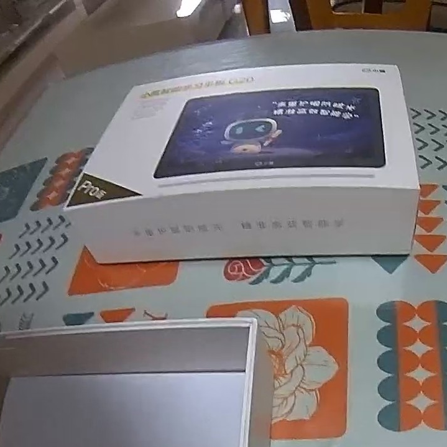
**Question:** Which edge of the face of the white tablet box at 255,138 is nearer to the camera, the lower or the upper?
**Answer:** the lower edge

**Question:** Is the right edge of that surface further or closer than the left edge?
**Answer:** closer

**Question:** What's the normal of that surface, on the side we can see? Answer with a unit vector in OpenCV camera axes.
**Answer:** [-0.23, -0.68, -0.70]

